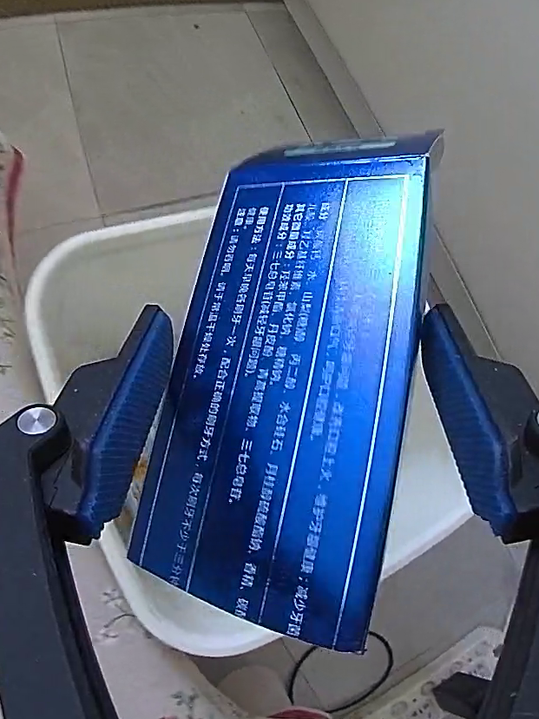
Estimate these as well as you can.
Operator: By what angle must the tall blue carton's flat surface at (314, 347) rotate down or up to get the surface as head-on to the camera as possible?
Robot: Turn it 20° down.
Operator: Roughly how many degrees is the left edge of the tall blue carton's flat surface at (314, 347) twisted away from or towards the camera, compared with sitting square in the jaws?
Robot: 22° away from the camera.
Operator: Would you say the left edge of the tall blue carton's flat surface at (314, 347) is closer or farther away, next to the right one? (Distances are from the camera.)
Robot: Farther away.
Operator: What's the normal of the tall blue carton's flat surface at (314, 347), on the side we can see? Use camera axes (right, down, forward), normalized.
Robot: (-0.41, -0.31, -0.85)
